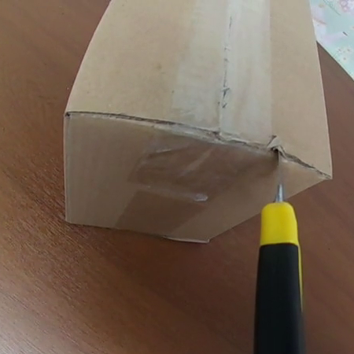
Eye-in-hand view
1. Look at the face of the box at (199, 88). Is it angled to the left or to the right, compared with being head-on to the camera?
right
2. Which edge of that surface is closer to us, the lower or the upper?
the lower edge
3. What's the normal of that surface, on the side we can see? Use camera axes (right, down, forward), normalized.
(0.24, -0.38, -0.89)
